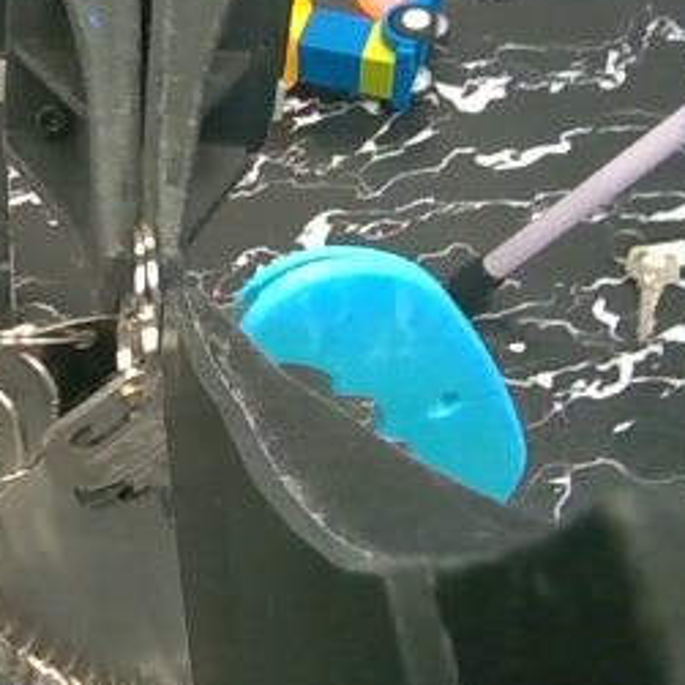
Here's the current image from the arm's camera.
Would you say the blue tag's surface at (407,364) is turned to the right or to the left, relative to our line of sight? To the right.
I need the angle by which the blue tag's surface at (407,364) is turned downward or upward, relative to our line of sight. 26° downward.
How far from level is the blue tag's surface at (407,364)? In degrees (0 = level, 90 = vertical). 56°.
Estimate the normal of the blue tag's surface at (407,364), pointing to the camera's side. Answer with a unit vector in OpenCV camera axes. x=0.21, y=0.41, z=-0.89
